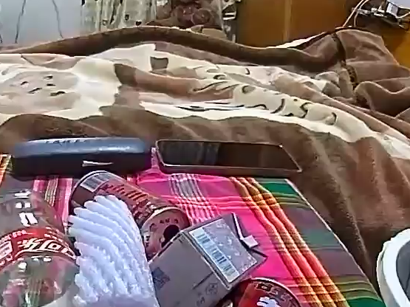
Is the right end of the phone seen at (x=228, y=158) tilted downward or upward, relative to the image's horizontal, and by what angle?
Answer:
3 deg down
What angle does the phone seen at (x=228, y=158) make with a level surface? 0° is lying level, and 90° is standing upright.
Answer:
0 deg
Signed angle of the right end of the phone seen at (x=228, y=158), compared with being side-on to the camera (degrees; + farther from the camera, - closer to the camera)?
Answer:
13
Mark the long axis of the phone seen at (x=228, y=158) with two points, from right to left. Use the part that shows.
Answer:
(x=300, y=163) and (x=156, y=155)
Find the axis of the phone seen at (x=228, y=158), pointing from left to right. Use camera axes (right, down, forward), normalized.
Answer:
[0.98, 0.04, 0.17]
